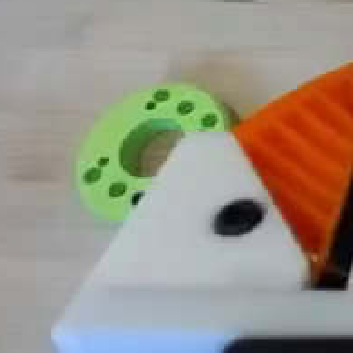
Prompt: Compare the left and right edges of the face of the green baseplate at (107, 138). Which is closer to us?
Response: right

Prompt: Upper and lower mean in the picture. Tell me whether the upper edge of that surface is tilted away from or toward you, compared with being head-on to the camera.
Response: away

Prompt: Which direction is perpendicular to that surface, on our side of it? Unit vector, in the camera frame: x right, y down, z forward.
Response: (-0.43, -0.33, -0.84)

